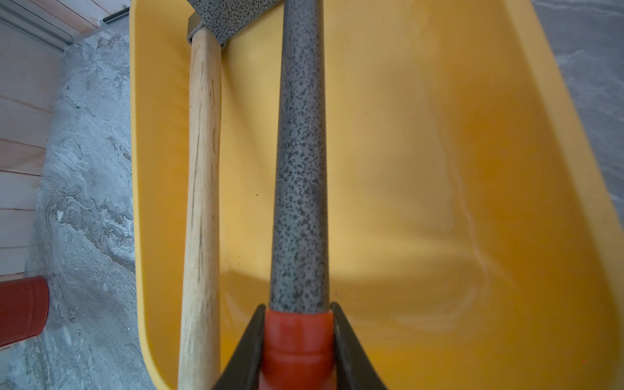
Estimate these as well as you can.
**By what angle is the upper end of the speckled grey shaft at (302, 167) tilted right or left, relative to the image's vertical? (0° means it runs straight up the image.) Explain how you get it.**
Ends: upper (302, 0); lower (301, 313)
Result: 0°

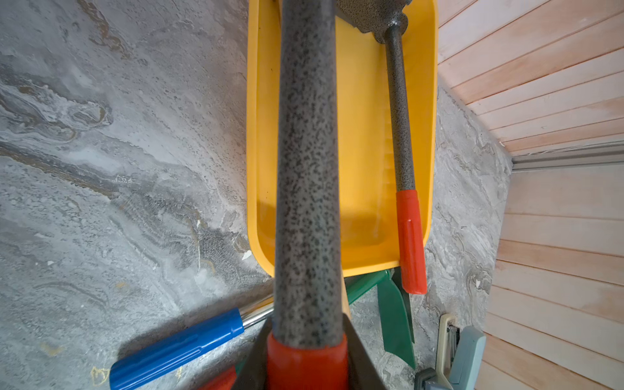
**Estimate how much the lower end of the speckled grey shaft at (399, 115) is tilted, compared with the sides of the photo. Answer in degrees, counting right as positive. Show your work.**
Ends: lower (406, 190); upper (392, 26)
Result: 5

